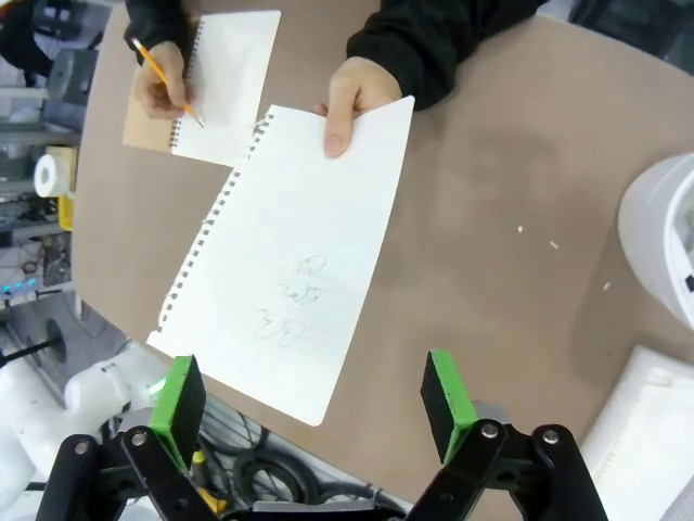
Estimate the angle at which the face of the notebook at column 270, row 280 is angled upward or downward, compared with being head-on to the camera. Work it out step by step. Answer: Normal (right, down, forward): x=-0.20, y=-0.43, z=-0.88
Result: 25° up
